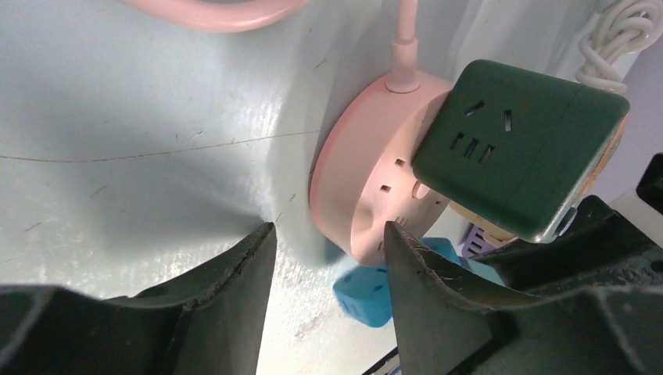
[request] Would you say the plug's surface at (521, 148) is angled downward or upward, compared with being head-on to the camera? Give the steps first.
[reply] Normal (right, down, forward): x=-0.58, y=-0.12, z=-0.81
Result: up
